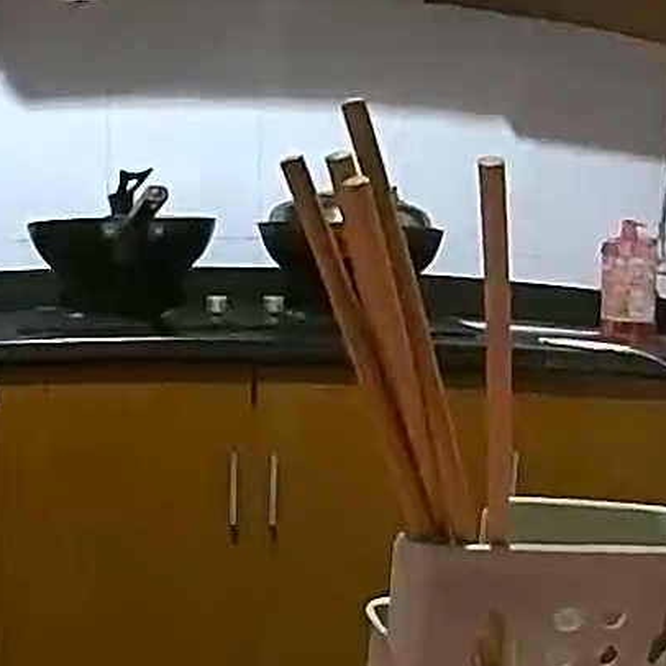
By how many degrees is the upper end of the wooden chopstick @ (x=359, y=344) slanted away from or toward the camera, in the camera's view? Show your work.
Ends: upper (x=289, y=157); lower (x=423, y=533)
Axis, lower to upper (right, down, forward): x=-0.33, y=-0.91, z=-0.24
Result: 16° toward
